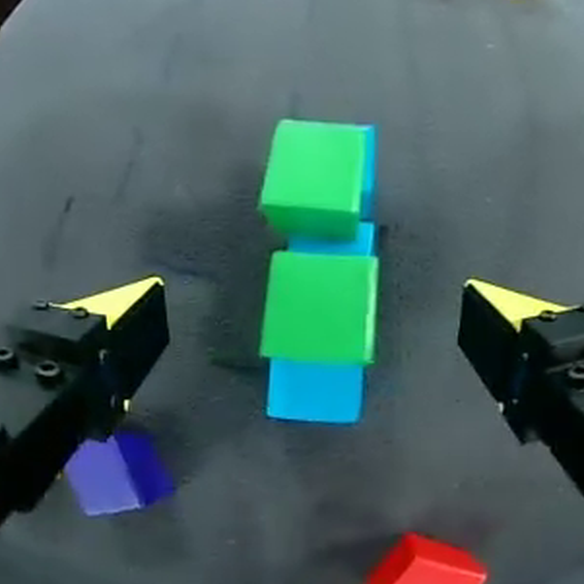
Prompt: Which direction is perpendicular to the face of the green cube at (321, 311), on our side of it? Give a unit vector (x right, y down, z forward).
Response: (-0.12, -0.19, -0.97)

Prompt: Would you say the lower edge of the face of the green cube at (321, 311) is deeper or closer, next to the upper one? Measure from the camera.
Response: Closer.

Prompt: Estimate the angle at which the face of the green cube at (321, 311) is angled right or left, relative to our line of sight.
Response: Left by 3°.

